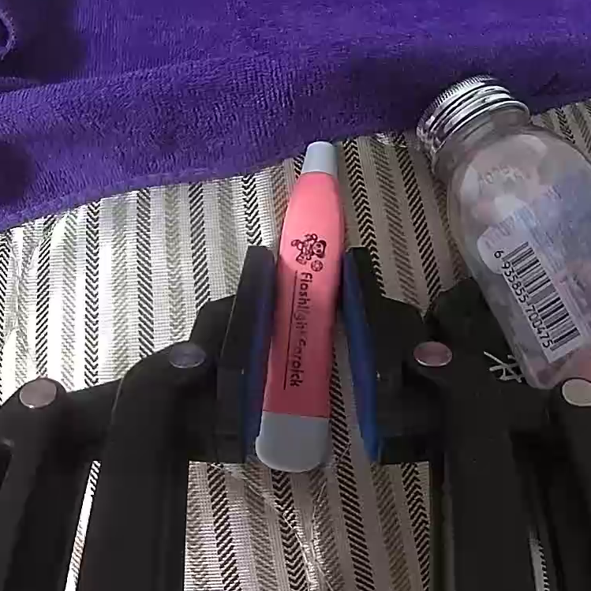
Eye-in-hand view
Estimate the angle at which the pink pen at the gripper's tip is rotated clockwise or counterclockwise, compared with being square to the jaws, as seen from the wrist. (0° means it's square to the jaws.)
6° CW.
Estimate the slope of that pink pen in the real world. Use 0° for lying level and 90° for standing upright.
2°.
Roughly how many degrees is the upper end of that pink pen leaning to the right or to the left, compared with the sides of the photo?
4° right.
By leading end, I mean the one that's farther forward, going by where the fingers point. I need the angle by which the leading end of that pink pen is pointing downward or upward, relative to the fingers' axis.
46° up.
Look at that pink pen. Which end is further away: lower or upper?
Upper.
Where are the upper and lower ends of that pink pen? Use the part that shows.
(318, 141) and (292, 471)
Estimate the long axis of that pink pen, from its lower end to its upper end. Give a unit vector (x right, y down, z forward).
[0.08, -0.98, 0.18]
